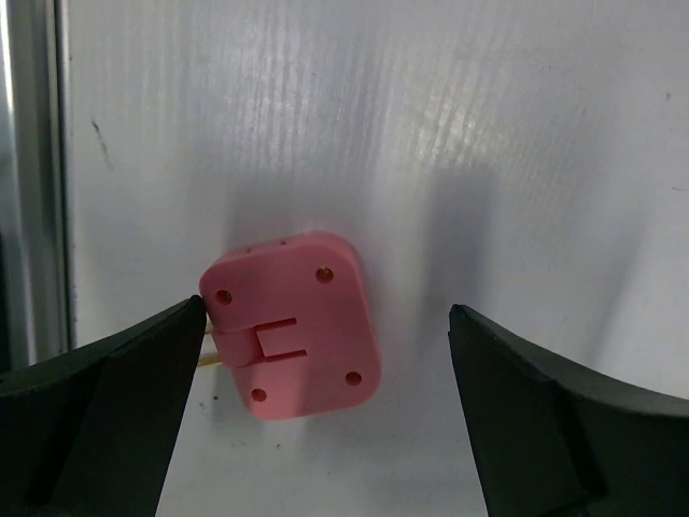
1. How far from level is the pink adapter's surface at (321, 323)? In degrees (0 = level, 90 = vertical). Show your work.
Normal (right, down, forward): x=-0.05, y=0.30, z=-0.95
Up: x=-0.05, y=0.30, z=-0.95
Result: 0°
